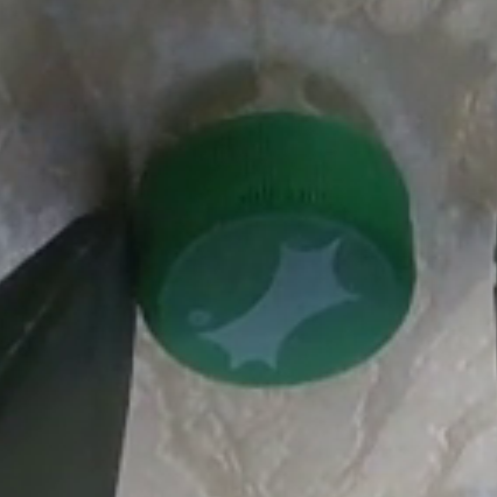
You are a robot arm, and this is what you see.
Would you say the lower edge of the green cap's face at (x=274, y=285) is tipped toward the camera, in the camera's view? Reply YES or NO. NO
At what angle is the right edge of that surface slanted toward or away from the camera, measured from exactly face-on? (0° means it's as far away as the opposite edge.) 6 degrees away
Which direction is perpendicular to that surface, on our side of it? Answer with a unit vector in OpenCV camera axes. x=0.06, y=0.63, z=-0.77
